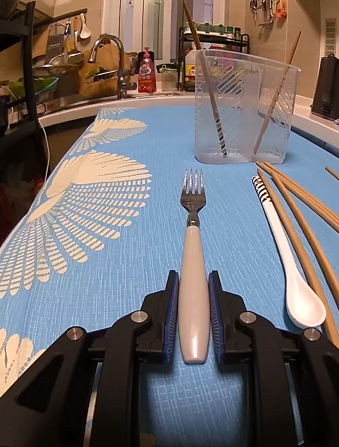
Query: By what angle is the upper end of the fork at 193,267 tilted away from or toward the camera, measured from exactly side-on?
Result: 55 degrees away
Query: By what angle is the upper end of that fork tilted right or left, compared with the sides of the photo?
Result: 0 degrees
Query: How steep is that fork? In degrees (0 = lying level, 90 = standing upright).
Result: 3 degrees
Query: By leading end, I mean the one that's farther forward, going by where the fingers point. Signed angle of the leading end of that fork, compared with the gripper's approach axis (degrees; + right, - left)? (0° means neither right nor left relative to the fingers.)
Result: 0
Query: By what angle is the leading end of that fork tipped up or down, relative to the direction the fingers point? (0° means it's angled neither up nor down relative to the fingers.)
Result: 21 degrees up
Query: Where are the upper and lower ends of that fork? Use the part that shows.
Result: 193,169 and 194,363
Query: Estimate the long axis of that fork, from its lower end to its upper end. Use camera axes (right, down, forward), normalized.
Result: [0.09, -0.59, 0.80]
